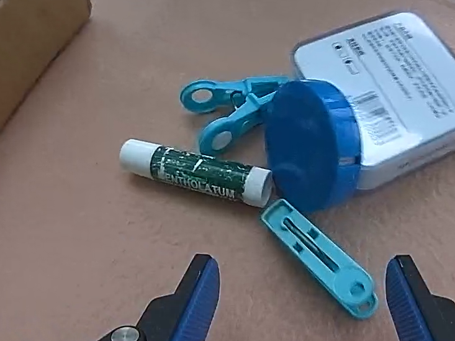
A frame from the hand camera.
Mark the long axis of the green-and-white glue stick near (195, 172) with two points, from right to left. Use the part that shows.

(271, 192) and (120, 152)

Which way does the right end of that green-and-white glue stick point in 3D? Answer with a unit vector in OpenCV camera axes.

x=0.91, y=0.22, z=-0.36

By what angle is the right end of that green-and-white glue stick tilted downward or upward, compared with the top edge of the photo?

15° down

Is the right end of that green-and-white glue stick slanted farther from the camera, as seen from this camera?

no

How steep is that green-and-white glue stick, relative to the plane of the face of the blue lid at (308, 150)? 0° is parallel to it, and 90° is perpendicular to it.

36°

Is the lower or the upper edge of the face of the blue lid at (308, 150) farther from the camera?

lower

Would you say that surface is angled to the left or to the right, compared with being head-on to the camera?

left

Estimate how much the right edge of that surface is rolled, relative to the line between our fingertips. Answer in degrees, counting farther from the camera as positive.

-51

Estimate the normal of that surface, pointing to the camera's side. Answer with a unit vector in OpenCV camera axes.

x=-0.88, y=0.20, z=-0.44

